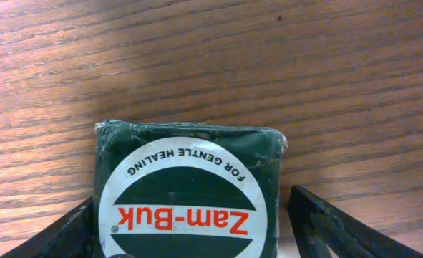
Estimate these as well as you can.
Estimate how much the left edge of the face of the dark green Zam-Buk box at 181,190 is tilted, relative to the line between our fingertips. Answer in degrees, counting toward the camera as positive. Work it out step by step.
Normal (right, down, forward): x=0.05, y=-0.08, z=-1.00
Line between the fingertips: x=1.00, y=0.01, z=0.08
Result: -2
